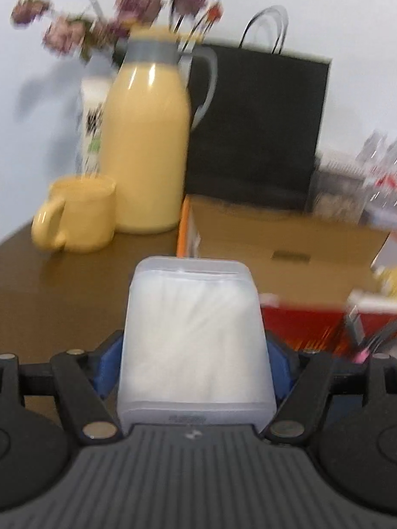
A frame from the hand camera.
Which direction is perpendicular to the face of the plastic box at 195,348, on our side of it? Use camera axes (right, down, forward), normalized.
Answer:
(0.10, -0.70, -0.70)
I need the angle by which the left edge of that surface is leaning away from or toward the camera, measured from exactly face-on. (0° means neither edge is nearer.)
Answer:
Toward the camera by 6°
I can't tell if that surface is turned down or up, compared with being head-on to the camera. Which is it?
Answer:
Up
